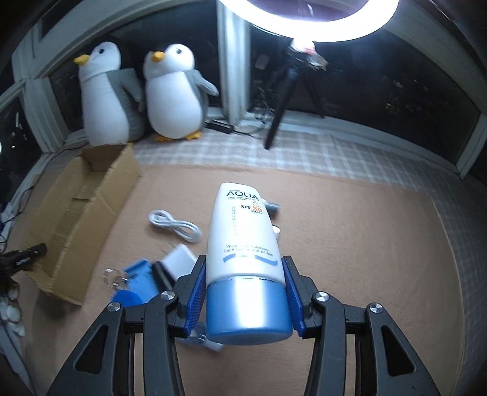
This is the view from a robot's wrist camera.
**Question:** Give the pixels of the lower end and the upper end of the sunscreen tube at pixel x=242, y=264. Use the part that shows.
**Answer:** x=248, y=345 and x=236, y=181

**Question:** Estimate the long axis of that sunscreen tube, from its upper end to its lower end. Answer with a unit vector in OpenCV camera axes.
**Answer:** x=0.07, y=0.67, z=-0.74

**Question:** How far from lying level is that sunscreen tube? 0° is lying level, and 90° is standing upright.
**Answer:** 7°

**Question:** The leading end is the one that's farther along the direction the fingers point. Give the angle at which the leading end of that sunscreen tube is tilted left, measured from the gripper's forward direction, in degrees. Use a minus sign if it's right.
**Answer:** 5

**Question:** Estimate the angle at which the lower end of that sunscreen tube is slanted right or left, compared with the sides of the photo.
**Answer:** 4° right

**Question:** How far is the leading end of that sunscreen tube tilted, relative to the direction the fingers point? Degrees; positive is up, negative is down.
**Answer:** 32

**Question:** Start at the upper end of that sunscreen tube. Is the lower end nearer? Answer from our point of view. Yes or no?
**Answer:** Yes

